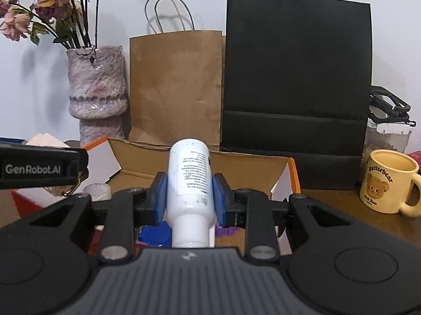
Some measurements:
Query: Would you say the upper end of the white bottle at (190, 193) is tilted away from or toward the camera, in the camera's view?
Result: away
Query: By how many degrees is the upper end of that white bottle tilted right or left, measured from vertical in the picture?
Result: 1° left
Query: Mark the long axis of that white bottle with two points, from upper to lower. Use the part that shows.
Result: (189, 138) and (191, 247)
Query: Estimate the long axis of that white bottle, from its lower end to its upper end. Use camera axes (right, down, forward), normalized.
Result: (-0.08, -0.61, 0.79)
